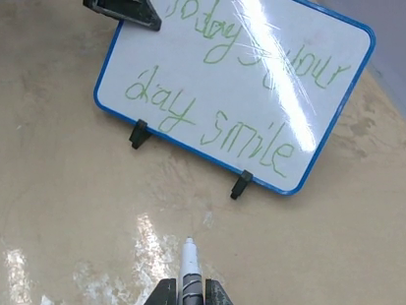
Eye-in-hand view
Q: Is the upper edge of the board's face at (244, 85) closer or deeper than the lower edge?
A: deeper
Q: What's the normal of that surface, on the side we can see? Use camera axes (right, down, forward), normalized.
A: x=-0.19, y=-0.09, z=-0.98
